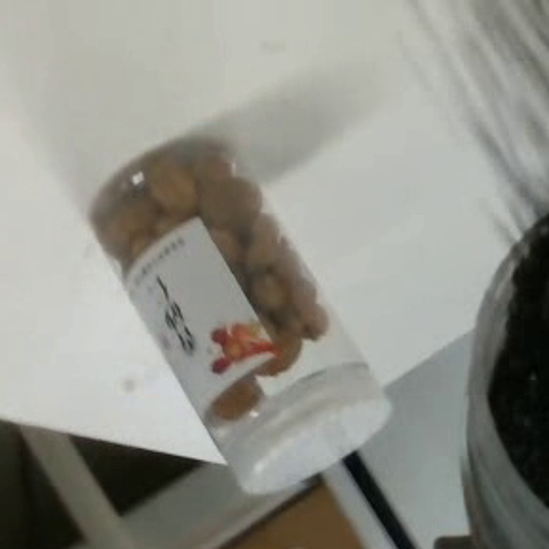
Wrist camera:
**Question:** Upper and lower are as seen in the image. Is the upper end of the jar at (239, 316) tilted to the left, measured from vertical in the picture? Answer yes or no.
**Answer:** yes

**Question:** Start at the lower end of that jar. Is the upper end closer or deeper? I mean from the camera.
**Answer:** deeper

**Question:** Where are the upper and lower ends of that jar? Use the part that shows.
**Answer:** (151, 151) and (320, 470)

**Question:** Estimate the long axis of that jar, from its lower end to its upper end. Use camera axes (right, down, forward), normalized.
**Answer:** [-0.43, -0.83, 0.36]

